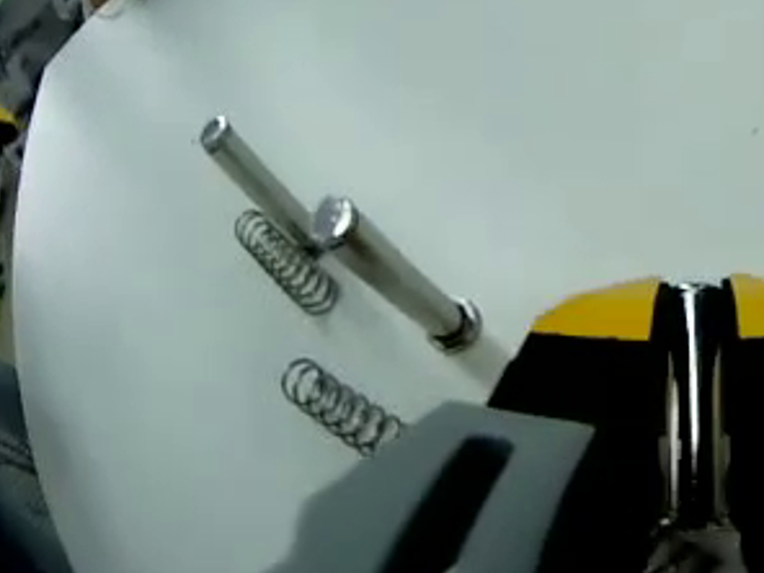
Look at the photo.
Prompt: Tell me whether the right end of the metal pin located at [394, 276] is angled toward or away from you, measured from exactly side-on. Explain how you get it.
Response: Ends: right [473, 342]; left [320, 202]
Axis, left to right (right, down, forward): [0.52, 0.43, 0.74]
Result: Away from me

